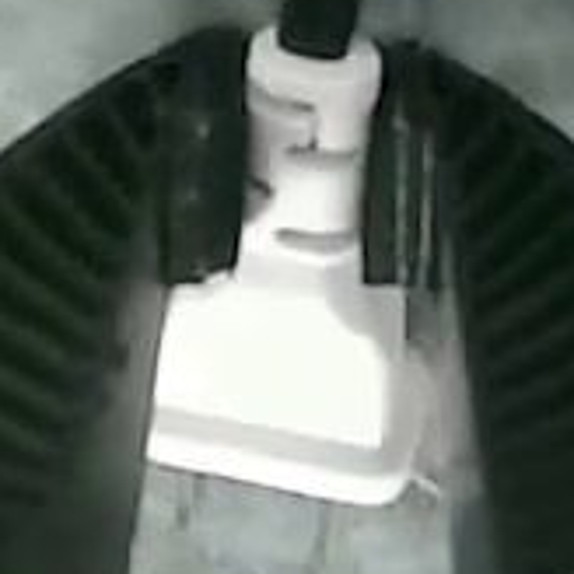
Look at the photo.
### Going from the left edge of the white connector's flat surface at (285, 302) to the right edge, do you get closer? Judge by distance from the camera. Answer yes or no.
yes

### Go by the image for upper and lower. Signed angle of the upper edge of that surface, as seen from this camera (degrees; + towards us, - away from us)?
46

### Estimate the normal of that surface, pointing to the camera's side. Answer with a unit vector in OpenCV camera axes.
(-0.16, 0.70, -0.69)

